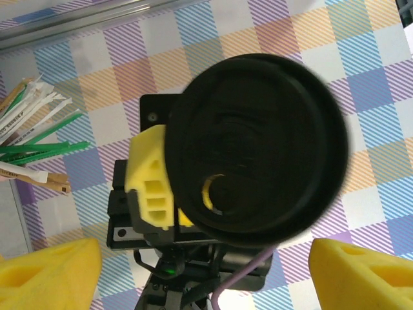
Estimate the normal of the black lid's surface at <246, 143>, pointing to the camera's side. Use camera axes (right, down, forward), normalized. (-0.43, 0.11, -0.90)
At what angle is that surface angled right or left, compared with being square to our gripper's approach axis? 28 degrees left
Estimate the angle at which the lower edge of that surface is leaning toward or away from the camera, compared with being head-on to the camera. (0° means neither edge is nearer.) 4 degrees away
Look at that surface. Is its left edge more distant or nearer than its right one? More distant
